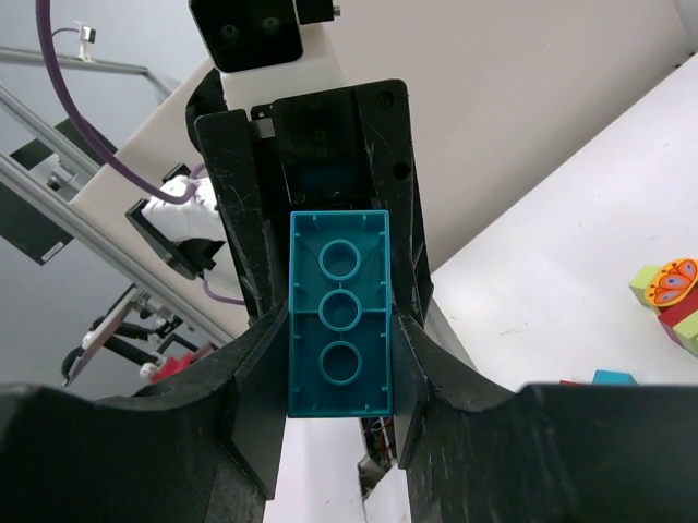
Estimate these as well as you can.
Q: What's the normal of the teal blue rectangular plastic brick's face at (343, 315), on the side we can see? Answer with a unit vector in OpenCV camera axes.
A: (0.02, -0.25, -0.97)
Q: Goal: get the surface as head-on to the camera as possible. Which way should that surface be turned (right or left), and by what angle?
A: 0°
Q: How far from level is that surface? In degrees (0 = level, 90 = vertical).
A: 61°
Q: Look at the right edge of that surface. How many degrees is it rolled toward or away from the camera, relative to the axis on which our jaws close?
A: 3° away
